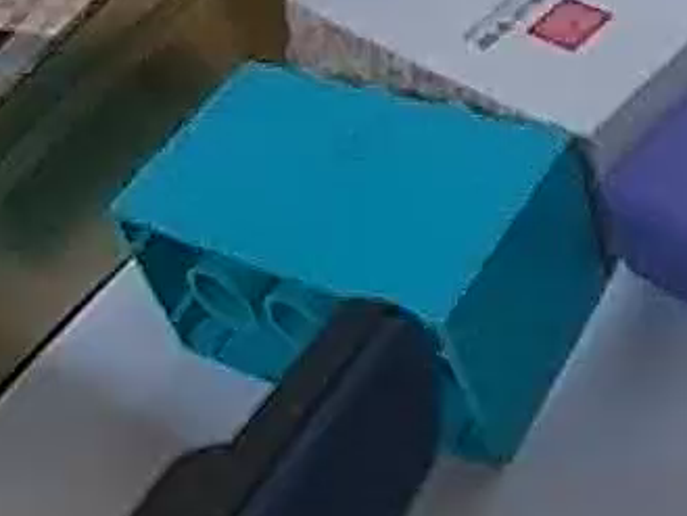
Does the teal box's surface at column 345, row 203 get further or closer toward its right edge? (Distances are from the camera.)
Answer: closer
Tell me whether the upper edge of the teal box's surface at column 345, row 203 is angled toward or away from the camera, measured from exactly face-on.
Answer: away from the camera
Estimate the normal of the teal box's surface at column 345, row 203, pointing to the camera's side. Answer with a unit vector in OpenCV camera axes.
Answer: x=-0.31, y=-0.67, z=-0.68
